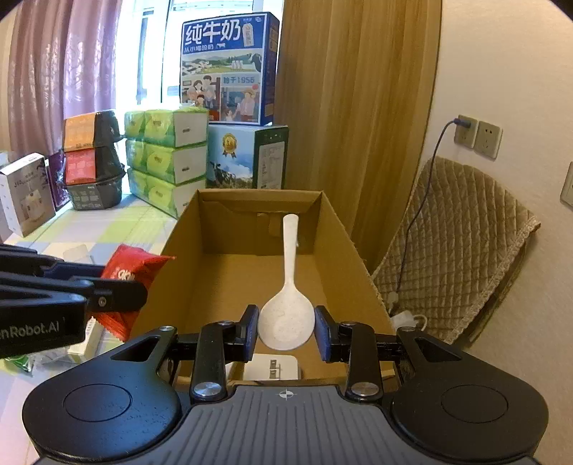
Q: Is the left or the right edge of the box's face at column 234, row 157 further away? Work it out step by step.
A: Normal (right, down, forward): [-0.52, 0.36, -0.77]
Result: The left edge.
